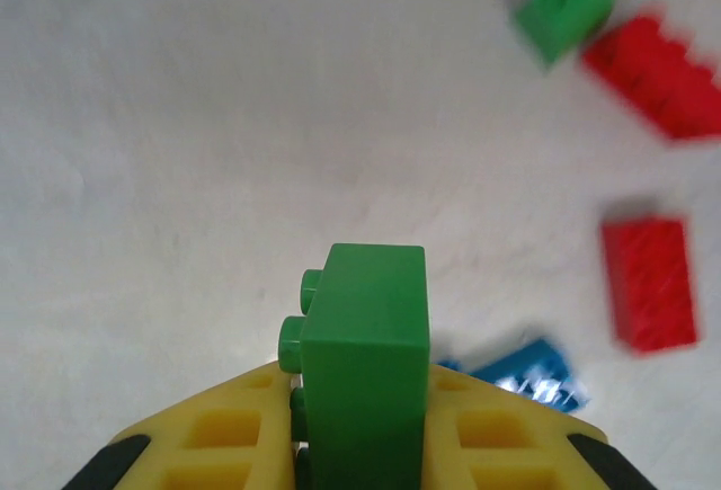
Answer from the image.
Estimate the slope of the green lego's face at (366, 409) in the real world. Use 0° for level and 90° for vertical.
17 degrees

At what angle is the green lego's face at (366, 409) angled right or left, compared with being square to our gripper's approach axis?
left by 7 degrees

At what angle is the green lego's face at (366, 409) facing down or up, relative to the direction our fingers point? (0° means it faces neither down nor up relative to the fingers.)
up by 4 degrees

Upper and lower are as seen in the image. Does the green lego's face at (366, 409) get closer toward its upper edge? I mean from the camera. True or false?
true

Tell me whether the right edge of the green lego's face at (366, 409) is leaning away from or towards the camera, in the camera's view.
towards

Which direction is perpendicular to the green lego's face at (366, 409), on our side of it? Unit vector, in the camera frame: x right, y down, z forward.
[-0.11, 0.42, -0.90]

